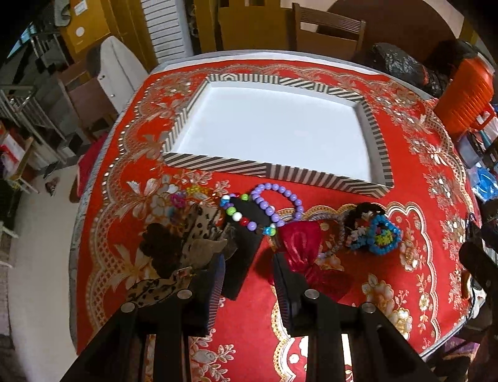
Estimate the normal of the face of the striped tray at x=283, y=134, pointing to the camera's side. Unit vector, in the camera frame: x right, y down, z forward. (-0.02, -0.47, -0.88)
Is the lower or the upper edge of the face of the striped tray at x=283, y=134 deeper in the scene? the upper edge
